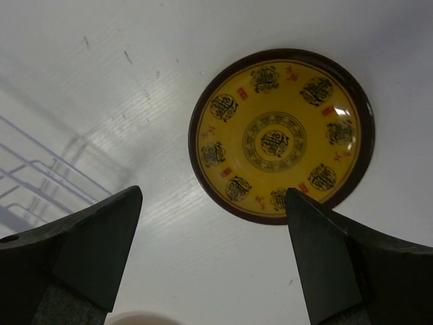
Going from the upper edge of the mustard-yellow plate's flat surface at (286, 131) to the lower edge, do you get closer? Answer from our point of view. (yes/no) No.
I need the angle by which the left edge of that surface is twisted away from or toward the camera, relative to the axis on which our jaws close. Away by 5 deg.
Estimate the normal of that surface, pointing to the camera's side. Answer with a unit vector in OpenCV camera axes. (-0.13, 0.36, -0.92)
